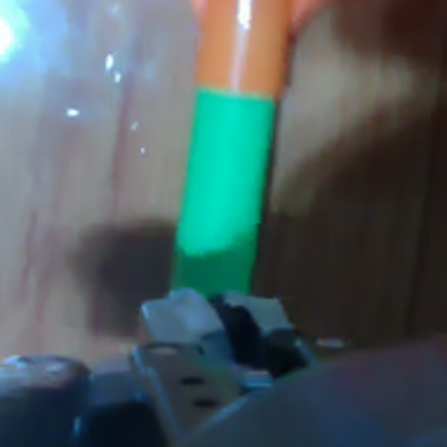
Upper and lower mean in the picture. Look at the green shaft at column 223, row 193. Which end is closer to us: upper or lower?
The upper end
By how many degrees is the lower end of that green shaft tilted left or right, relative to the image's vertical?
Left by 7 deg
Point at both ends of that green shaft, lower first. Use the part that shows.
column 211, row 296 and column 235, row 92
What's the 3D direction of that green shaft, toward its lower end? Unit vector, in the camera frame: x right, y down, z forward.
x=-0.12, y=0.97, z=0.23
